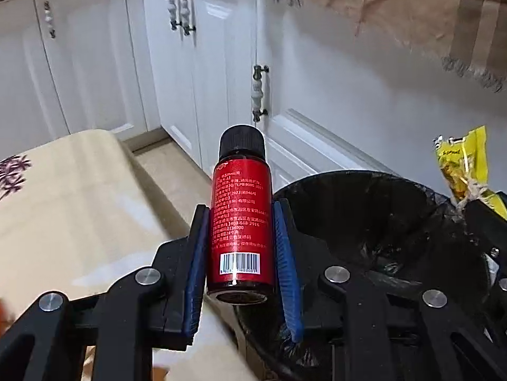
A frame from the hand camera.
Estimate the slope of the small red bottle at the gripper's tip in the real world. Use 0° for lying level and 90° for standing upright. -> 9°.
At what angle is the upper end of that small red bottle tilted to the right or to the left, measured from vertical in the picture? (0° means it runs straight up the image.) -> 0°.
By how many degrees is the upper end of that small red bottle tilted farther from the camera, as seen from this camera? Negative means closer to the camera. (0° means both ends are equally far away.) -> 33
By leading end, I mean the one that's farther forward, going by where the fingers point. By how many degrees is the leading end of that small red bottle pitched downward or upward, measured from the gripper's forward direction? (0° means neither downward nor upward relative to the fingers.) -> 30° upward.
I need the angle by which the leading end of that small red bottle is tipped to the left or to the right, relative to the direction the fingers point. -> 1° to the right.
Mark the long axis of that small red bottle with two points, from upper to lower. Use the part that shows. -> (241,125) and (240,304)
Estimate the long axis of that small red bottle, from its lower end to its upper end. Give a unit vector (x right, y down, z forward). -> [-0.02, -0.83, 0.56]
